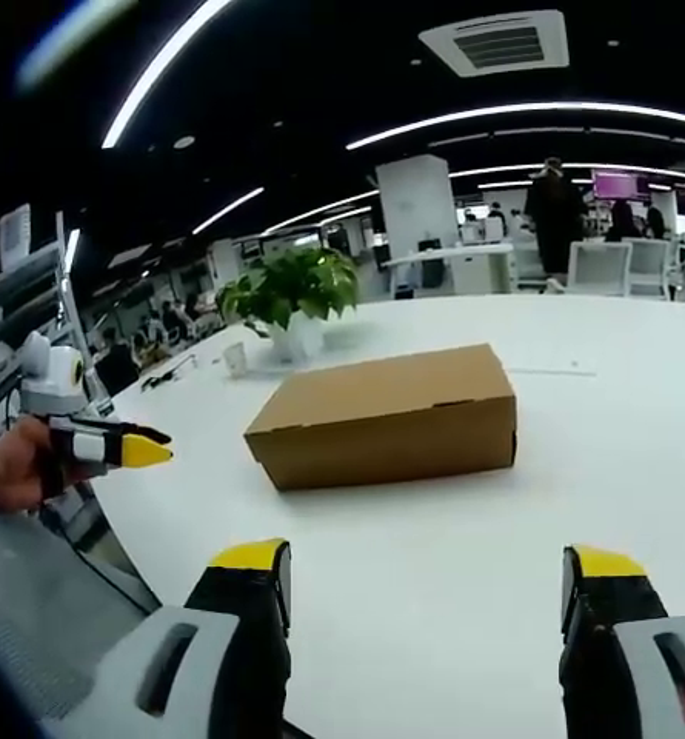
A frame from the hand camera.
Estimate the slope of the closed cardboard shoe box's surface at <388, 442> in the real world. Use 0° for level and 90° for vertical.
87°
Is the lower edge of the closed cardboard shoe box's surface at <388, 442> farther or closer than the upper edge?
farther
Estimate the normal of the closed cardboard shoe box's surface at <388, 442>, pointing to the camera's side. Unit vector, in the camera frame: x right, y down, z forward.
[-0.21, 0.45, -0.87]
